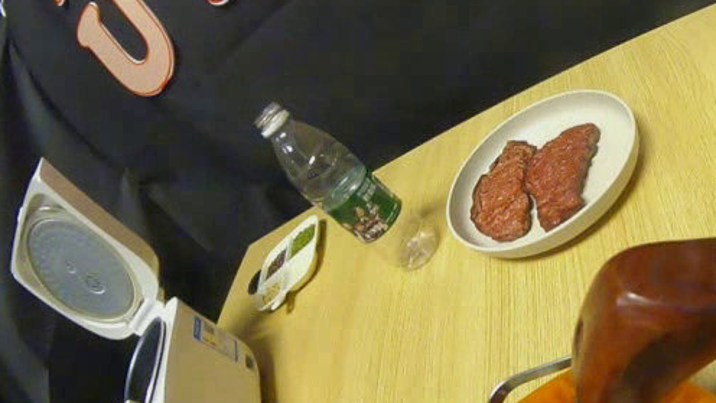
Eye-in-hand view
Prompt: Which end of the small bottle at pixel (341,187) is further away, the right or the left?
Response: The right end.

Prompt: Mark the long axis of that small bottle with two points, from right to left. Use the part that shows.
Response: (429,258) and (262,111)

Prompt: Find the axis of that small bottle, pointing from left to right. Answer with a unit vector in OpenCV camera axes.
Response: (0.72, 0.65, 0.25)

